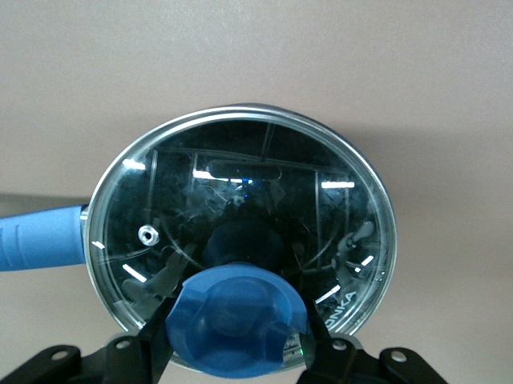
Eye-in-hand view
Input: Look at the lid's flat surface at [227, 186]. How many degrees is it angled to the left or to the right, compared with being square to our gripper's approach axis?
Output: 0 degrees.
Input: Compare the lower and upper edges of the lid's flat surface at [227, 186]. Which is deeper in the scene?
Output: The lower edge.
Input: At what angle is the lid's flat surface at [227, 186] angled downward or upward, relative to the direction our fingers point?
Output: 7 degrees downward.
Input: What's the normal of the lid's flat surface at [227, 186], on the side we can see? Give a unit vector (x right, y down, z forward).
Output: [0.00, 0.20, -0.98]
